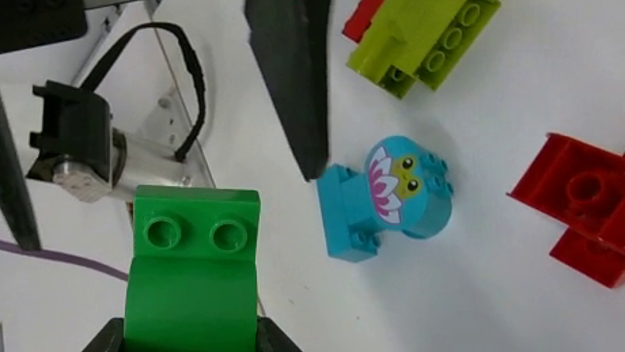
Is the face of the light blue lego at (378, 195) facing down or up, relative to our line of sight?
up
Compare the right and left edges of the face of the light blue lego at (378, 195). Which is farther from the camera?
the left edge
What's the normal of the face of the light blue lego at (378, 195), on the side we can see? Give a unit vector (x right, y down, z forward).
(-0.63, -0.24, -0.74)
